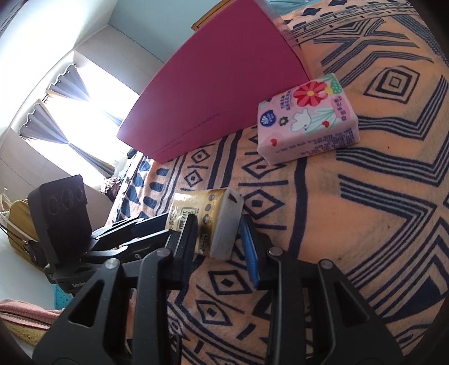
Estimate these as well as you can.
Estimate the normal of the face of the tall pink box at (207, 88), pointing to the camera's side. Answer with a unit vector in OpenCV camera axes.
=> (-0.20, 0.90, -0.38)
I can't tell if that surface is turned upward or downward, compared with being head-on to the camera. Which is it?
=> down
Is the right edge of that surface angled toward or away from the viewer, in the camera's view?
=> toward
